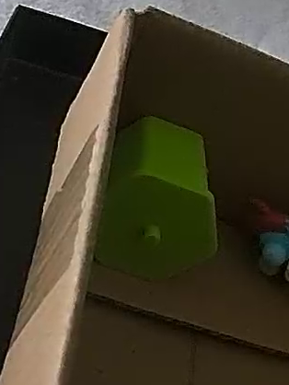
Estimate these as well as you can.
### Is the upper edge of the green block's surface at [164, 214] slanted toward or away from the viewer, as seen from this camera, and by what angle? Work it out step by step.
Normal (right, down, forward): x=-0.02, y=0.54, z=-0.84
Result: 35 degrees toward

